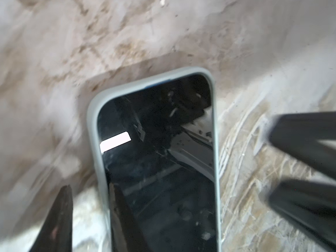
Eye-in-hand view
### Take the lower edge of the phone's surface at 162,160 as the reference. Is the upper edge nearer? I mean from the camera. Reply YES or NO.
YES

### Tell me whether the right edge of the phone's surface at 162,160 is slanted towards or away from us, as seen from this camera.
Away

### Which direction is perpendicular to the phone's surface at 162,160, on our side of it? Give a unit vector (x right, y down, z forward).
[0.61, 0.31, -0.73]

